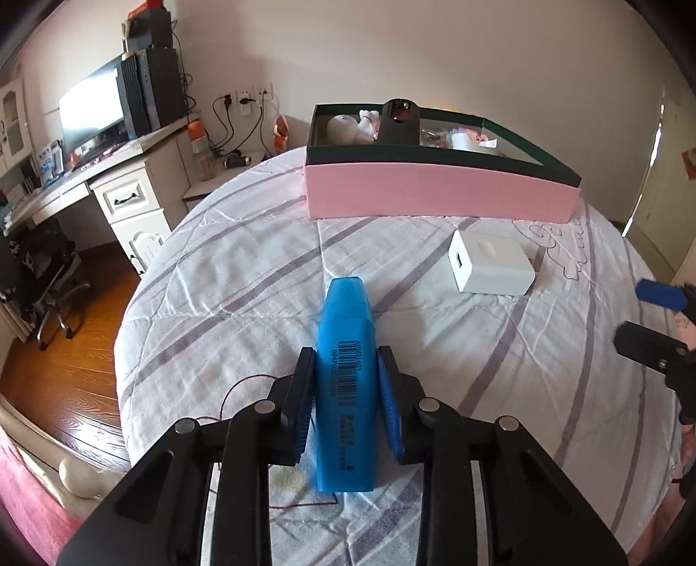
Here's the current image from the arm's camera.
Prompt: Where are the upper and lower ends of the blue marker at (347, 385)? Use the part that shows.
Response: (346, 277) and (347, 492)

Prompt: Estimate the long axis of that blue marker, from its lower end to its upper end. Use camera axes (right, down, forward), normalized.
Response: (-0.01, -0.80, 0.59)

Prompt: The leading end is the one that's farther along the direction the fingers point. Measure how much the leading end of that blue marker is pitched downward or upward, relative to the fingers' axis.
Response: Upward by 39°

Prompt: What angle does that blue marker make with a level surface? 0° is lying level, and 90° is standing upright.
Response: 8°

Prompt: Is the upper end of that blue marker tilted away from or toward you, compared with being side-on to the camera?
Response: Away from me

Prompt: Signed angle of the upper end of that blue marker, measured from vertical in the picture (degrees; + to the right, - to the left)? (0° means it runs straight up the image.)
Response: 0

